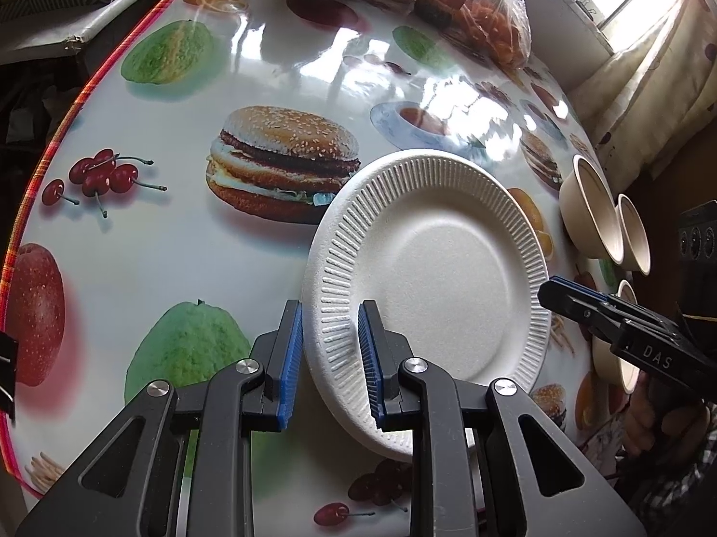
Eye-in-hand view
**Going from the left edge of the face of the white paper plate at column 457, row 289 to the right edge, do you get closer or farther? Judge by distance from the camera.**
farther

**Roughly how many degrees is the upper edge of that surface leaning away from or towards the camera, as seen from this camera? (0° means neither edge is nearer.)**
away from the camera by 7°

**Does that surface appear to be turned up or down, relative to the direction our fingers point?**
up

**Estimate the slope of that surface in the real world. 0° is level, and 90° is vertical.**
6°

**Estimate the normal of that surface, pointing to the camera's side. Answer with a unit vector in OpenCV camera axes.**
[0.39, -0.14, -0.91]

